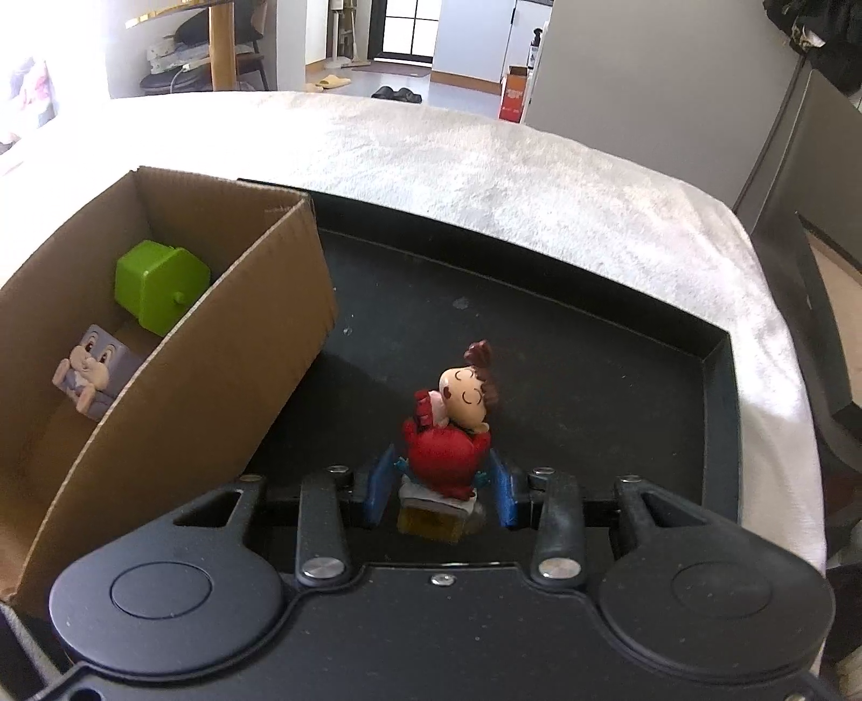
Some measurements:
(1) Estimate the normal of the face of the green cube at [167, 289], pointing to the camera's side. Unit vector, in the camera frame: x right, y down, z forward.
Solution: (0.88, 0.37, -0.30)
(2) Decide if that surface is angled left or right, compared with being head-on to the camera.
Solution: right
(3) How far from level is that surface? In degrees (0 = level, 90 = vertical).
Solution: 86°
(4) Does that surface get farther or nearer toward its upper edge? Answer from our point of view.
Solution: nearer
